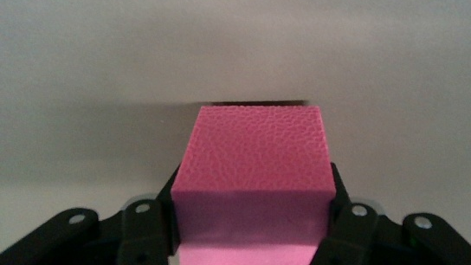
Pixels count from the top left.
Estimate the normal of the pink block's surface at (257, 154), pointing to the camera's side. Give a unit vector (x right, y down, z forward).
(-0.03, -0.78, -0.62)
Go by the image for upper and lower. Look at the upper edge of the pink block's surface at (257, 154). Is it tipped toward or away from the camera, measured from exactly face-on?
Away.
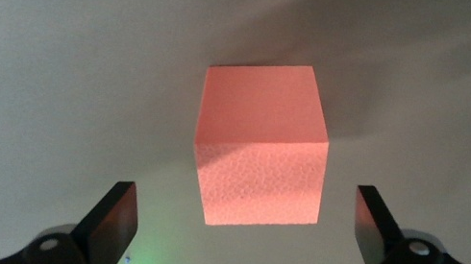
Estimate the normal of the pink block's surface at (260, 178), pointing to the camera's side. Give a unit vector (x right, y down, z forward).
(-0.04, 0.67, -0.75)
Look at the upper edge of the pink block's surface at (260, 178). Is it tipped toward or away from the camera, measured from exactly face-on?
Toward.
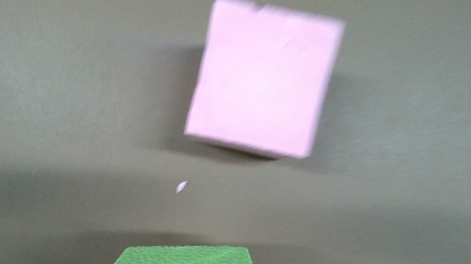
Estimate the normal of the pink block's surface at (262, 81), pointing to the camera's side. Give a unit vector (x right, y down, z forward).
(0.05, -0.09, -0.99)
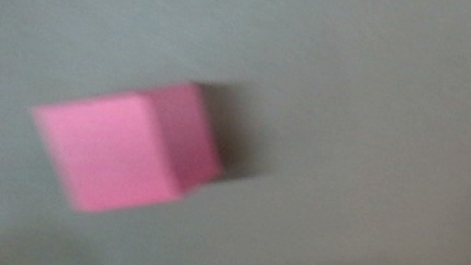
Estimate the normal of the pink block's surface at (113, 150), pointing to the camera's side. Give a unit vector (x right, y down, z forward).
(-0.36, 0.26, -0.90)
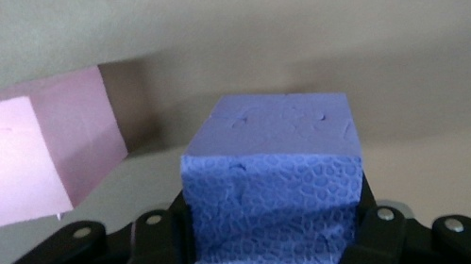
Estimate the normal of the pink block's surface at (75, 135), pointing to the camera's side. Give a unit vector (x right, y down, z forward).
(0.95, -0.16, -0.26)
